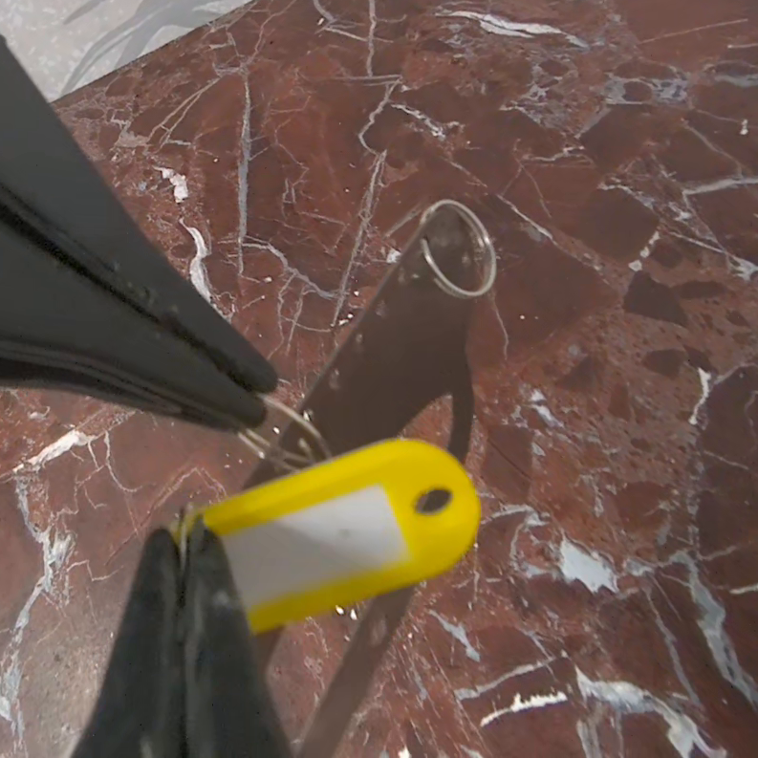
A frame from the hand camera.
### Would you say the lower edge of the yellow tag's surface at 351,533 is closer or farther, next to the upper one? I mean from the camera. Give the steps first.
Normal (right, down, forward): [0.25, 0.54, -0.80]
Result: farther

